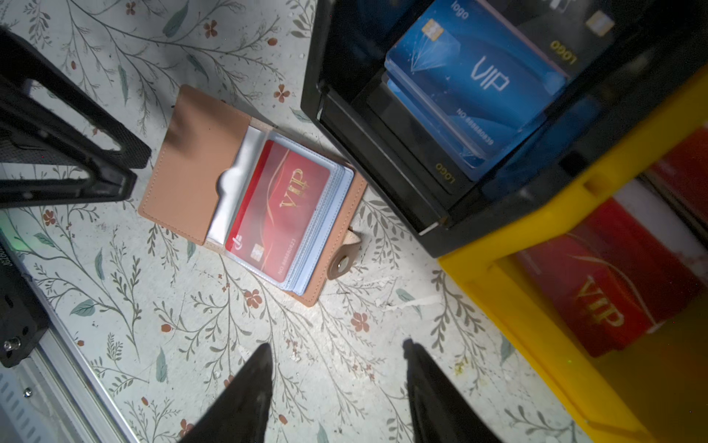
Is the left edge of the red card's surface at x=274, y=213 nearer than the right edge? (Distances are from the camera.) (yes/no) No.
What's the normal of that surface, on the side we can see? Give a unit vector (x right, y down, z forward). [-0.12, 0.02, -0.99]
